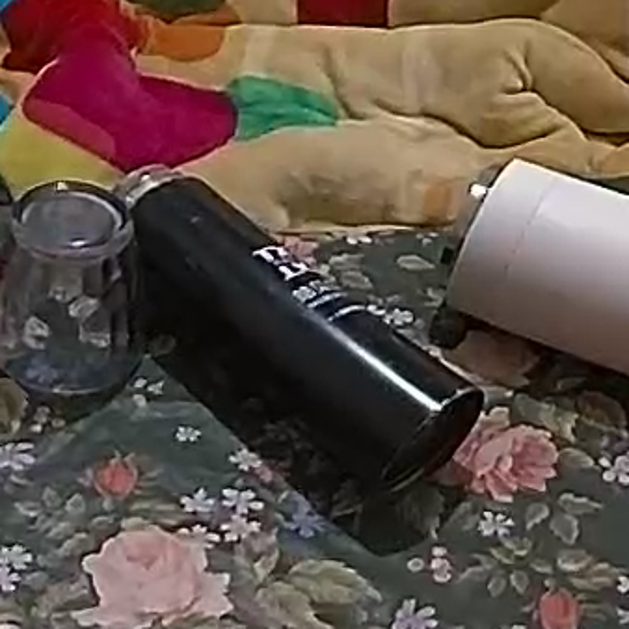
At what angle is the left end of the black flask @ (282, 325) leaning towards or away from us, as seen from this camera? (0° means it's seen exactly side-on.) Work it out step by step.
Ends: left (122, 184); right (448, 456)
Axis, right to left (right, down, forward): (-0.67, -0.58, 0.46)
Result: away from us by 29°
